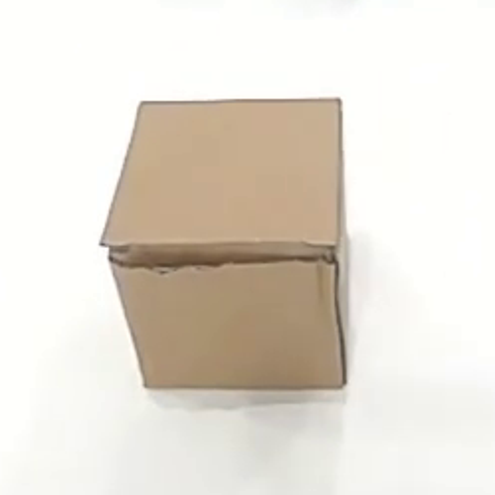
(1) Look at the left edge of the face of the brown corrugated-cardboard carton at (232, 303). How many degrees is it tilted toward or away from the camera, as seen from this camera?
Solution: 5 degrees away
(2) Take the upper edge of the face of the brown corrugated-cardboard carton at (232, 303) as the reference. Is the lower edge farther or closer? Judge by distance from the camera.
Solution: Farther
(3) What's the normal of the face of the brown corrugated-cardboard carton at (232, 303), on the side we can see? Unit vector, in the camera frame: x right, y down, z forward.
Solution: x=-0.05, y=0.75, z=-0.66
